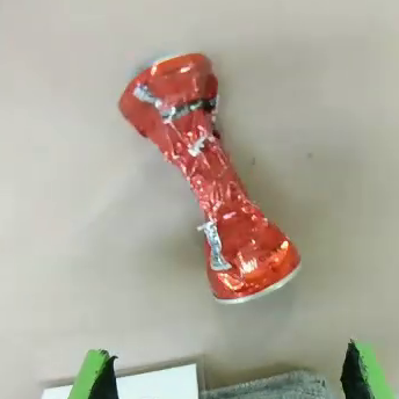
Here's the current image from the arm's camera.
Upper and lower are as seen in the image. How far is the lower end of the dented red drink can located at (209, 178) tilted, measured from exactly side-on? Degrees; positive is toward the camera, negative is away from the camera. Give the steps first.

Ends: lower (263, 295); upper (154, 62)
Axis, upper to lower (right, down, forward): (0.43, 0.90, 0.10)
Result: -4

